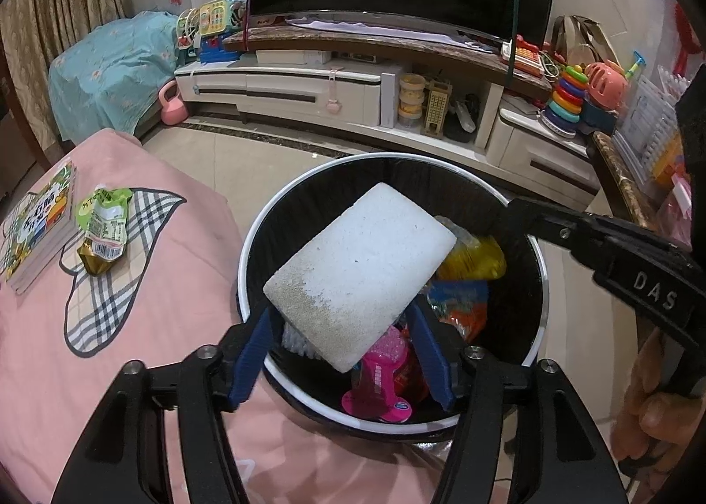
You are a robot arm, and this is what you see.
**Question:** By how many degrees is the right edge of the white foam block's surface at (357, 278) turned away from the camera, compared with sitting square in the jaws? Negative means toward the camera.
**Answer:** 0

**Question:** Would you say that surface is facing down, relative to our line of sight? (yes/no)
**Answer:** no

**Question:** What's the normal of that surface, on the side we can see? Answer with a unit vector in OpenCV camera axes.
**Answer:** x=0.06, y=-0.41, z=-0.91

